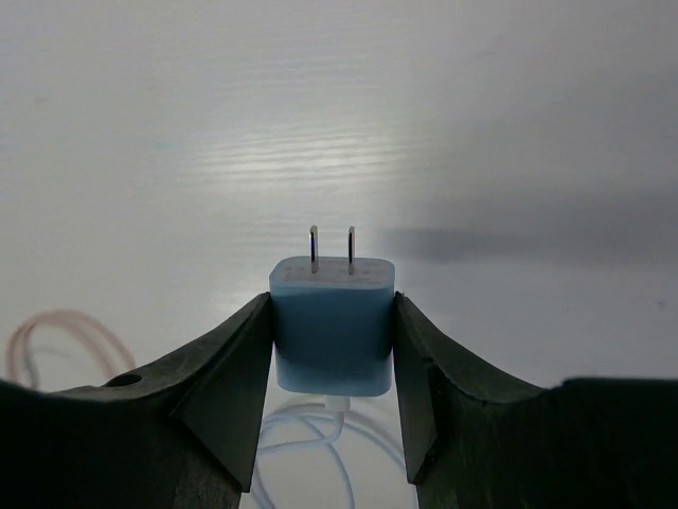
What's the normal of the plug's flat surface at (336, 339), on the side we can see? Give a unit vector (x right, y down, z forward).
(-0.10, 0.29, -0.95)

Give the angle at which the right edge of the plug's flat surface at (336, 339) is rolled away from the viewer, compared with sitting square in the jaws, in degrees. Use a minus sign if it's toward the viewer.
-4

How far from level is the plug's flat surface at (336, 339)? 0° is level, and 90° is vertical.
12°.

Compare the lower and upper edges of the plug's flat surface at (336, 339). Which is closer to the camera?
Upper.

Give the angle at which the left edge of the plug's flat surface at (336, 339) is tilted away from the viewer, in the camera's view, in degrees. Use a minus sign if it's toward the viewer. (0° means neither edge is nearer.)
7

